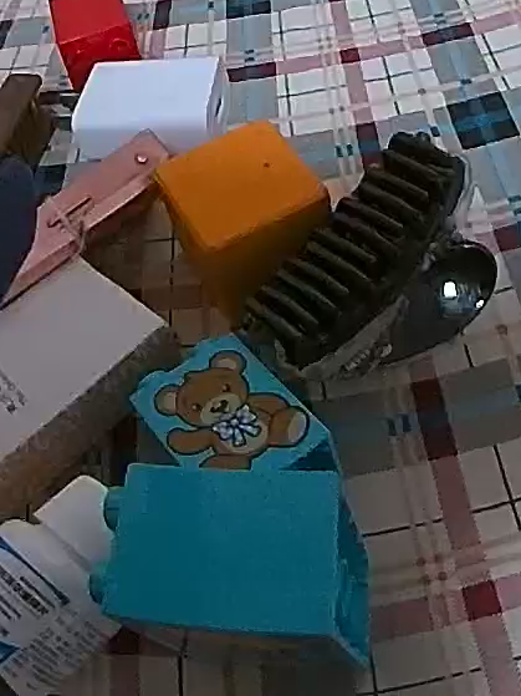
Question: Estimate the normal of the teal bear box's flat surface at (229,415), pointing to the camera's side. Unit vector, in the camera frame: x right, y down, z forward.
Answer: [-0.18, -0.50, -0.85]

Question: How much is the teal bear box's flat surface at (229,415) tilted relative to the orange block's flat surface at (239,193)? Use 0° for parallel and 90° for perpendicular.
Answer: 1 deg.

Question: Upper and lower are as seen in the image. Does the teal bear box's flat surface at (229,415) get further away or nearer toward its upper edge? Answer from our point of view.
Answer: Further away.

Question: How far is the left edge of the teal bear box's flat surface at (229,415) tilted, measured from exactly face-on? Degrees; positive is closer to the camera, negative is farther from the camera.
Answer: -14

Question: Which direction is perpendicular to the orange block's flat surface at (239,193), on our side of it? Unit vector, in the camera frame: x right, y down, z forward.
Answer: [-0.17, -0.50, -0.85]

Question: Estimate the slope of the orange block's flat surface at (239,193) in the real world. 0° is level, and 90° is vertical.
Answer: 2 deg.

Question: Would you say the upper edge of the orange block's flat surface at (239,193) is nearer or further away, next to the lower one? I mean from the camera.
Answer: Further away.

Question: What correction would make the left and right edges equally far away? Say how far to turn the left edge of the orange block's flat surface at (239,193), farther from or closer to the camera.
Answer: Turn it closer to the camera by 13 deg.

